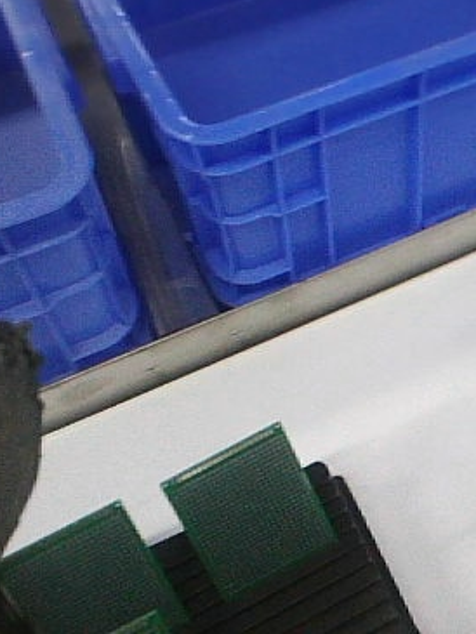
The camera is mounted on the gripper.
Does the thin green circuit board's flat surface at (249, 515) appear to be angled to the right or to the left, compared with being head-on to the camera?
Right.
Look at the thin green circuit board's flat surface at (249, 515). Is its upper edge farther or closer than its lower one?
Closer.
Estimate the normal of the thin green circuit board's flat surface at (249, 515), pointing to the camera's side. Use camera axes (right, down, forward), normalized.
(0.22, 0.41, -0.89)
